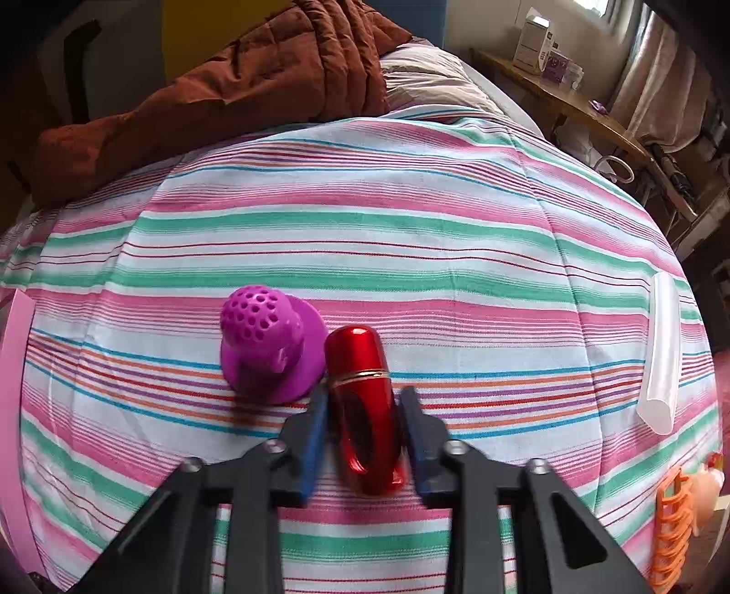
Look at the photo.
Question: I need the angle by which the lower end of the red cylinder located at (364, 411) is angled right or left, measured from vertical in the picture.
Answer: right by 8°

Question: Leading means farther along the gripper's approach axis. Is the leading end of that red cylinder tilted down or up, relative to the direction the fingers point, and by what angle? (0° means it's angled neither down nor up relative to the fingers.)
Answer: up by 51°

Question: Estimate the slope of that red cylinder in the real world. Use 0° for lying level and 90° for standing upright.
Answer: 1°

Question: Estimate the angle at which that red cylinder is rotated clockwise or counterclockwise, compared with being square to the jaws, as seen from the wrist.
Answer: counterclockwise by 10°

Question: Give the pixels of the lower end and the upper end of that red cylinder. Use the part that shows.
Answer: (377, 495) and (352, 325)

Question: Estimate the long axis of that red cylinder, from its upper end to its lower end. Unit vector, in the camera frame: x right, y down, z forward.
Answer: x=0.14, y=0.87, z=-0.47

